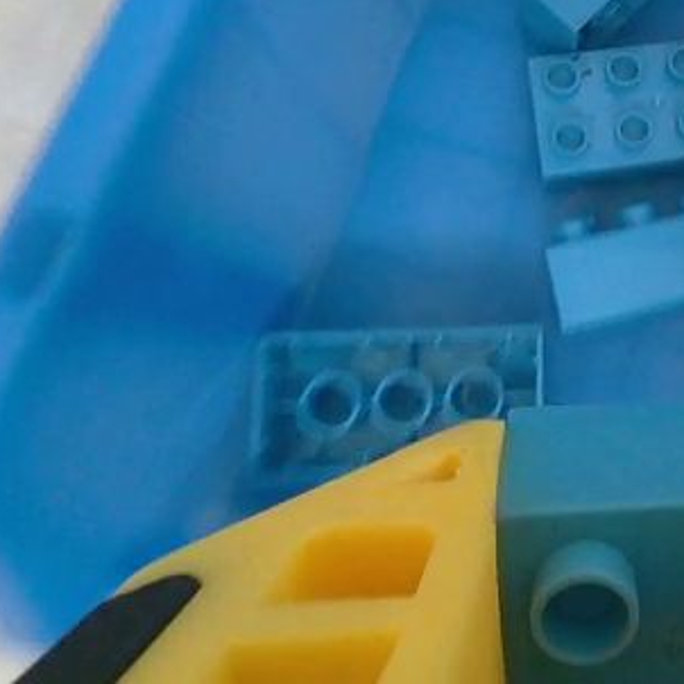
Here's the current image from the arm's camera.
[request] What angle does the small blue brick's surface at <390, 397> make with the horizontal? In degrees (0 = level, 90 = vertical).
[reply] 2 degrees.
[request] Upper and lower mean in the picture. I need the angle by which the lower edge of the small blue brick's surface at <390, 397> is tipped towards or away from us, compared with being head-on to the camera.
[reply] 0 degrees.
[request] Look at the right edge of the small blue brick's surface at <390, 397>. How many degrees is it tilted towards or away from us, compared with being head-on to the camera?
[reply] 11 degrees towards.
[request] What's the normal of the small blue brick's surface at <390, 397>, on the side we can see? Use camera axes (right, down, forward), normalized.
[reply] [-0.25, -0.06, -0.97]
